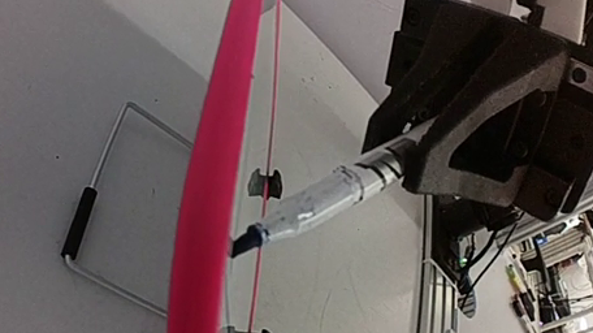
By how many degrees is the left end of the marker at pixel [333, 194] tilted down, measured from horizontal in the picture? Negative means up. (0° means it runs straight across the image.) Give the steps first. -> Ends: left [230, 253]; right [434, 131]
Result: 31
